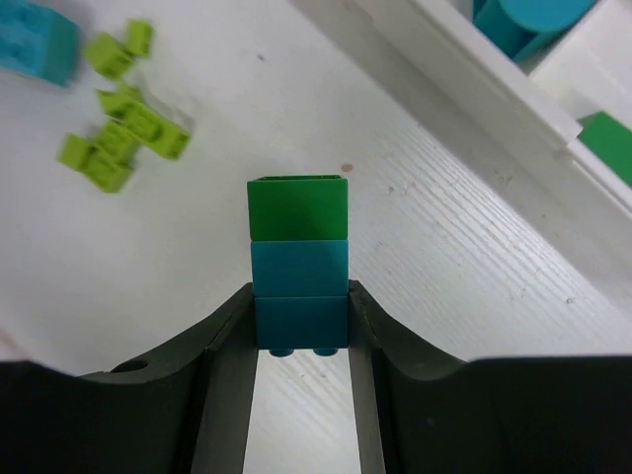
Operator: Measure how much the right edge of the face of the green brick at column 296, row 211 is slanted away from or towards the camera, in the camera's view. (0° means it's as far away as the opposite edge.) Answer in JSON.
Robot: {"direction": "towards", "degrees": 3}
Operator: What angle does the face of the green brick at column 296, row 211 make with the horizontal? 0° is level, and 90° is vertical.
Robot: 7 degrees
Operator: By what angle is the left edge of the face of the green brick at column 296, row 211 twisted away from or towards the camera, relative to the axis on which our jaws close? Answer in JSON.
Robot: {"direction": "none", "degrees": 0}
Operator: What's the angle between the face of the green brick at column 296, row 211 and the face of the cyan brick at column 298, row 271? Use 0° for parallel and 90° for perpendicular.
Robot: 2 degrees
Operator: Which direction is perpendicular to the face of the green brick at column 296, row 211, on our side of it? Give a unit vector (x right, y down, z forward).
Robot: (-0.01, 0.17, -0.99)
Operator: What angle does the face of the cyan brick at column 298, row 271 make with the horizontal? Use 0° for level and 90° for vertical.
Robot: 8 degrees
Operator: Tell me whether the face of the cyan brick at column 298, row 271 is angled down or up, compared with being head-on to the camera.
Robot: down
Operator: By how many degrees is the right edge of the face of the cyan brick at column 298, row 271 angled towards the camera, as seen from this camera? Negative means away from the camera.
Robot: 3
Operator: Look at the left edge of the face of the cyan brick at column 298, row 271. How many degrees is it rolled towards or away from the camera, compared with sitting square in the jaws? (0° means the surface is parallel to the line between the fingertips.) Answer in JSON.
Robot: {"direction": "none", "degrees": 0}
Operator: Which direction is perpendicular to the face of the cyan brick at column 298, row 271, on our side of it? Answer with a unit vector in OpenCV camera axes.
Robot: (-0.01, 0.20, -0.98)
